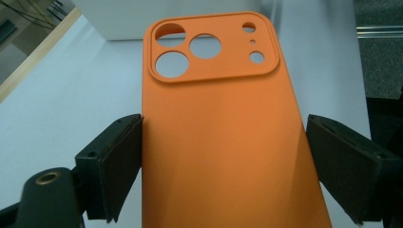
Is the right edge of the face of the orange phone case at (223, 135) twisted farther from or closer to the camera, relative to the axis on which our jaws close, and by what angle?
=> 1° closer to the camera
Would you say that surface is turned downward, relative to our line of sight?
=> no
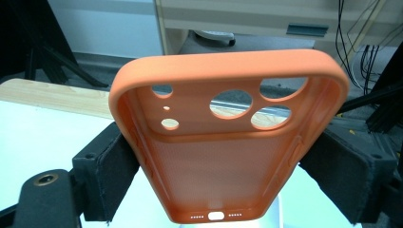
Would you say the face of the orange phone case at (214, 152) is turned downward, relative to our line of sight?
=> yes
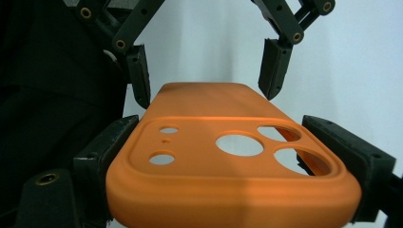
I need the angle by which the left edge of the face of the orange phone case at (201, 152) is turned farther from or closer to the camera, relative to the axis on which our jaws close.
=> 2° closer to the camera
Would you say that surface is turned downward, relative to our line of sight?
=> no
